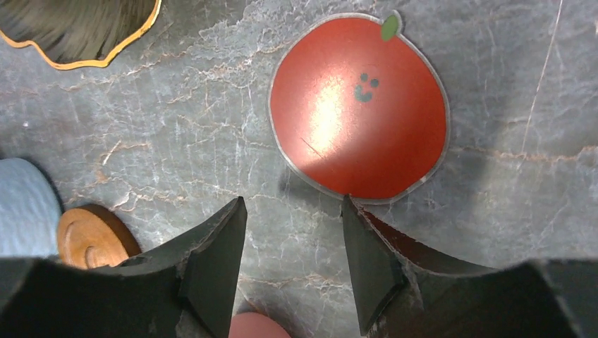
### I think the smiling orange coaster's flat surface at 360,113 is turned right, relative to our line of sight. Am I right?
No.

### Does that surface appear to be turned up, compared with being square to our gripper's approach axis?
Yes.

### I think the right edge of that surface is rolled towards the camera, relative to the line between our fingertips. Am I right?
Yes.

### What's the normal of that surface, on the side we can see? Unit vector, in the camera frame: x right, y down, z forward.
[-0.44, 0.22, -0.87]

